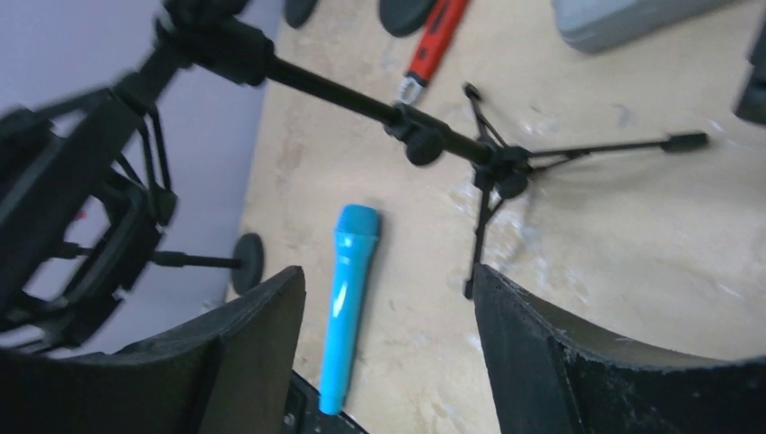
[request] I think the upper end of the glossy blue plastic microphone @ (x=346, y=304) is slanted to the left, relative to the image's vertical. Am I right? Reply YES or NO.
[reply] NO
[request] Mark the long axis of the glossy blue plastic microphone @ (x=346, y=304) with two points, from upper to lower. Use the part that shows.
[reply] (x=361, y=205) and (x=329, y=414)
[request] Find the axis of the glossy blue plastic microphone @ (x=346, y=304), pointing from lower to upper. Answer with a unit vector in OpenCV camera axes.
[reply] [0.16, -0.99, -0.07]
